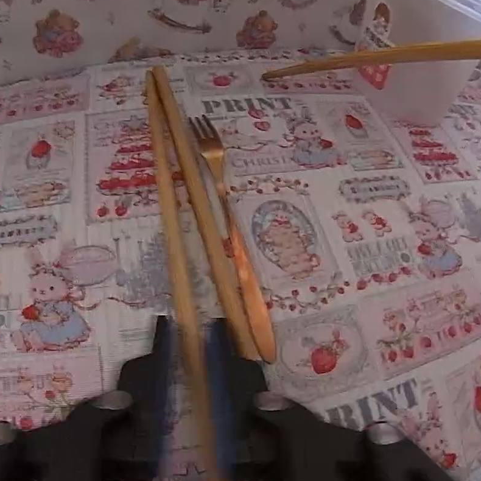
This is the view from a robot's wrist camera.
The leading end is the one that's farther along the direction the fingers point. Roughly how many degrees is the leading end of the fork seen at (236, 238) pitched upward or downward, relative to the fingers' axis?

Upward by 45°.

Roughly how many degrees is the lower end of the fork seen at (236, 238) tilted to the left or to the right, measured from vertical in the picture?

To the right by 16°.

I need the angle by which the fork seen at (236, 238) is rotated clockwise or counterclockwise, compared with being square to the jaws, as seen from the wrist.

Counterclockwise by 14°.

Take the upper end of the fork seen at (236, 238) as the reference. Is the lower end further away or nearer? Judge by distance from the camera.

Nearer.

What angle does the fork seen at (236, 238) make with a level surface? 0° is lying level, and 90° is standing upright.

3°.

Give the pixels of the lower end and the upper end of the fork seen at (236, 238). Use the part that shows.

(269, 363) and (199, 114)

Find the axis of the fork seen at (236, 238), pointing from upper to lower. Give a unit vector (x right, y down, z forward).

x=0.25, y=0.87, z=-0.43

